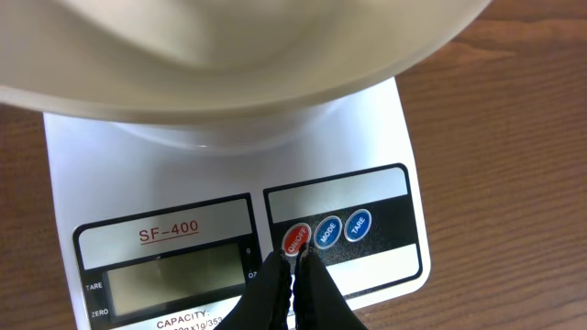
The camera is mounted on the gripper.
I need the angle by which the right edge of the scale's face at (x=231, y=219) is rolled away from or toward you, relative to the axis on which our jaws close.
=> 12° away from me
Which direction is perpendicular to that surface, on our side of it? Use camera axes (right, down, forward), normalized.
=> (0.19, -0.04, -0.98)
